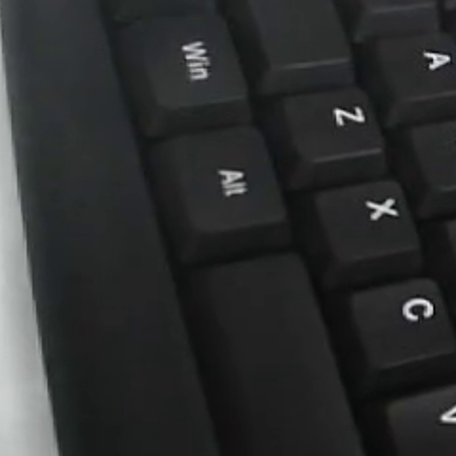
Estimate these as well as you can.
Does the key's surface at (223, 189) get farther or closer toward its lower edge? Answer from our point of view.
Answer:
closer
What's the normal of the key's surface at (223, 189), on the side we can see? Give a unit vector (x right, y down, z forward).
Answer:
(-0.07, -0.51, -0.86)
